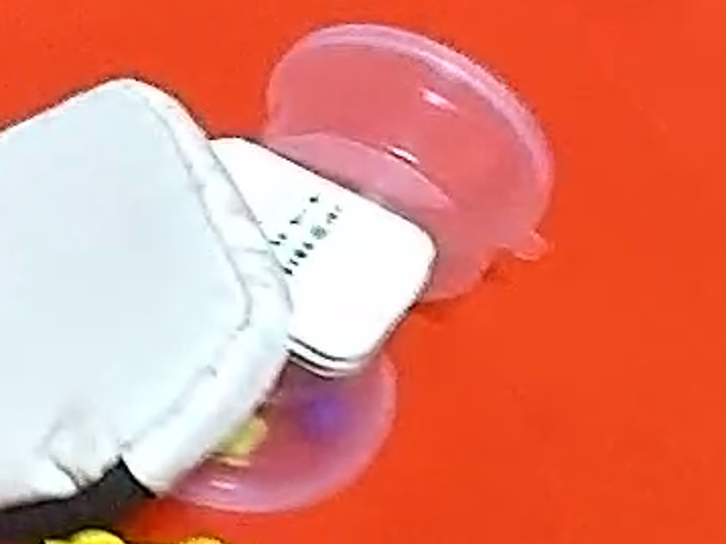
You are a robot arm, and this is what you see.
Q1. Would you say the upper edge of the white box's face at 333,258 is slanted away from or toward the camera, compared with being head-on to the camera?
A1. Away

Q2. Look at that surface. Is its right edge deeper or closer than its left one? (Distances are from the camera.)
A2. Deeper

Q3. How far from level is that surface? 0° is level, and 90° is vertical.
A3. 2 degrees

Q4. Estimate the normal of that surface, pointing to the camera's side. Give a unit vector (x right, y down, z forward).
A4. (0.27, -0.68, -0.69)

